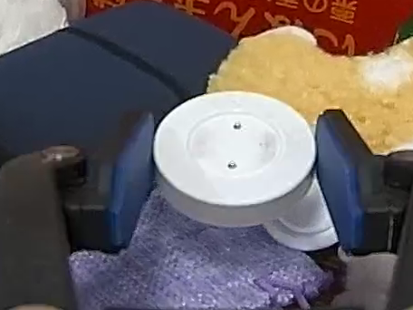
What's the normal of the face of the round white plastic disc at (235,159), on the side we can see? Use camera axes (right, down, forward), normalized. (-0.01, -0.67, -0.75)
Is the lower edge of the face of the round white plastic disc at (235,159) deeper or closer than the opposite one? closer
